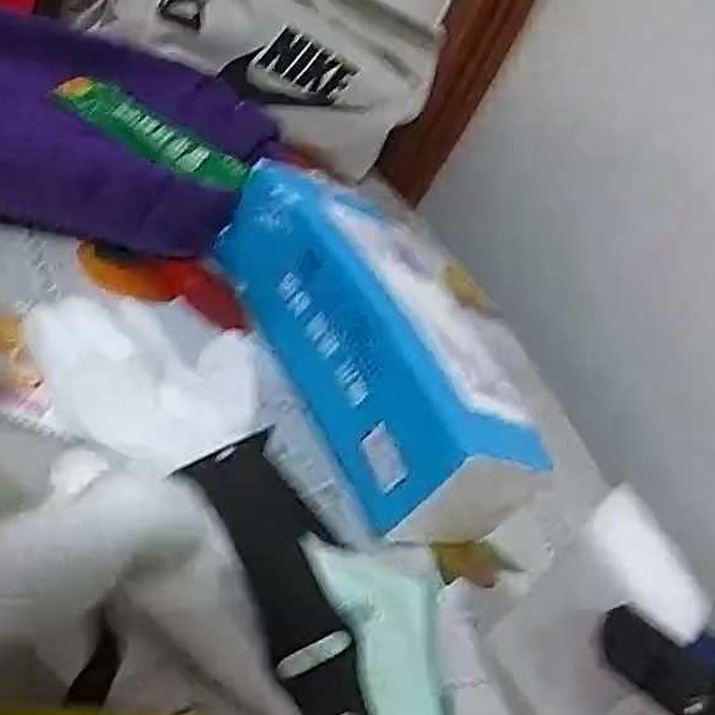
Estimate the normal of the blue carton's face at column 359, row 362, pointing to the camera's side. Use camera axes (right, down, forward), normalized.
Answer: x=-0.65, y=-0.07, z=-0.76
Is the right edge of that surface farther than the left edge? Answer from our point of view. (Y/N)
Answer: N
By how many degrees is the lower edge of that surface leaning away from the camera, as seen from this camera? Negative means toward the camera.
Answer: -5
